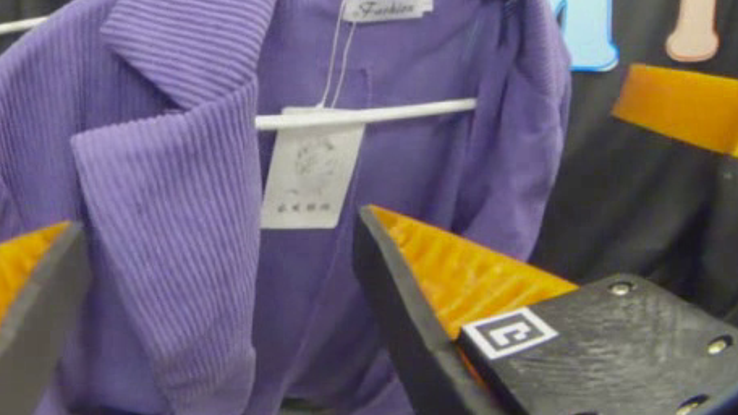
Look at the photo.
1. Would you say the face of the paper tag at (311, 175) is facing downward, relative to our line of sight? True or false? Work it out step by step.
Normal (right, down, forward): [0.37, 0.63, -0.68]
Result: True
